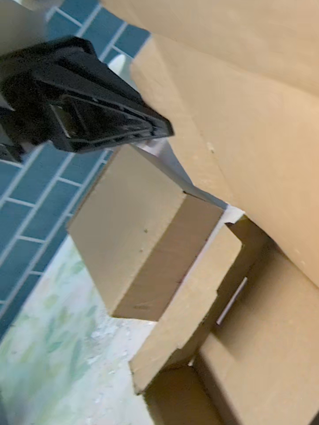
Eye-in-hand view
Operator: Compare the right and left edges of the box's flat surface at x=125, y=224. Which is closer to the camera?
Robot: Right.
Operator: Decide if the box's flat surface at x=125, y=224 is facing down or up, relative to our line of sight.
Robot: Up.
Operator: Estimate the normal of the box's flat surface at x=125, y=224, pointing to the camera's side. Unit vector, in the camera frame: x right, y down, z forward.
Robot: x=-0.86, y=-0.35, z=-0.37
